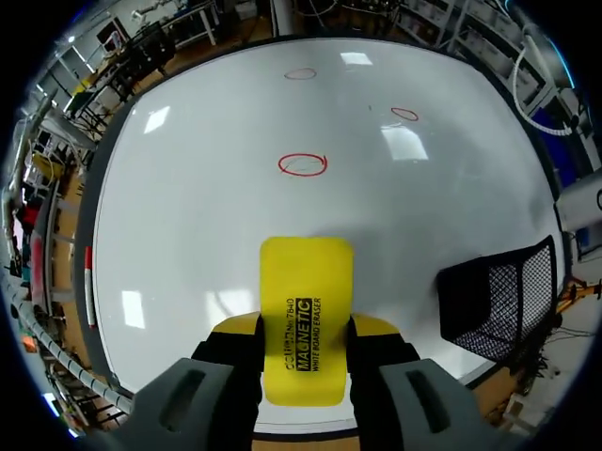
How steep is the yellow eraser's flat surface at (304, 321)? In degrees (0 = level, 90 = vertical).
7°

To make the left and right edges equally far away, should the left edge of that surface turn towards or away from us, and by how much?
Turn it 1° away from us

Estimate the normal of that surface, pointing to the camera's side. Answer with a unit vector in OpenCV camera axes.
[0.00, -0.15, -0.99]

